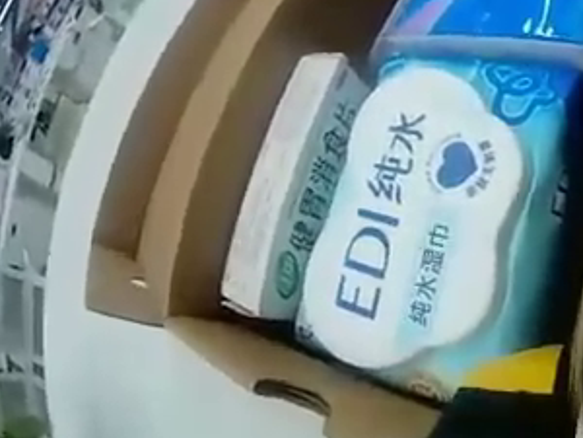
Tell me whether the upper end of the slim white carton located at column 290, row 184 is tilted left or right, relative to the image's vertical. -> Right
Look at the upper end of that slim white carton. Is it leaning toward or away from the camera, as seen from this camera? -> Away
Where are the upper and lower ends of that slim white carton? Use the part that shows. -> column 342, row 55 and column 256, row 319
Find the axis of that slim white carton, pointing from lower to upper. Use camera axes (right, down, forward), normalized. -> (0.31, -0.95, 0.08)
